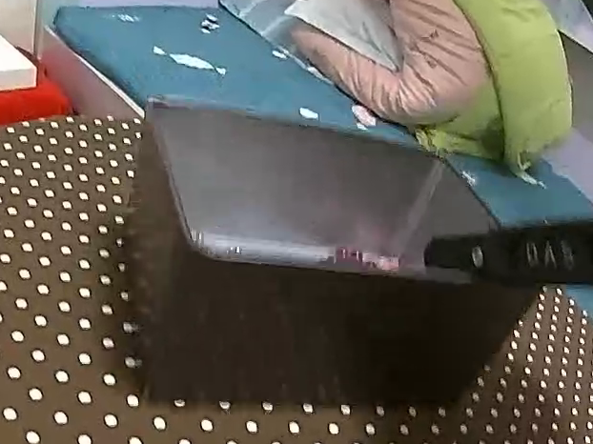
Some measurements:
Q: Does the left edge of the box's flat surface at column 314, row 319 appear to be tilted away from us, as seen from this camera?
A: Nope.
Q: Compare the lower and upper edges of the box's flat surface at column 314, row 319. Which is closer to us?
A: The upper edge.
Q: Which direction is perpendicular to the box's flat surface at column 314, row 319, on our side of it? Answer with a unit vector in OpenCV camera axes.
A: (0.28, 0.58, -0.76)
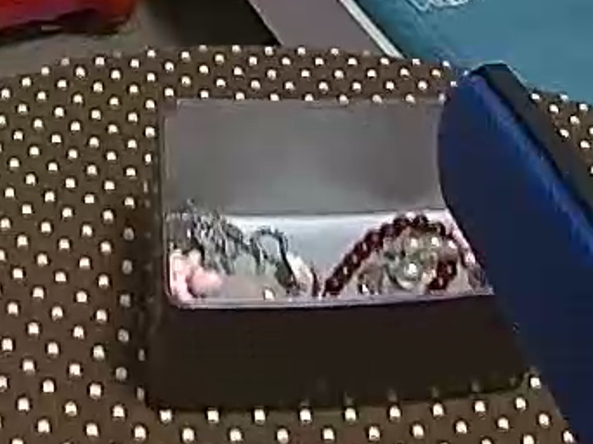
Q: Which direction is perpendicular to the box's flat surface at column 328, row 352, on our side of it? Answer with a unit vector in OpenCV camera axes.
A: (0.13, 0.77, -0.63)
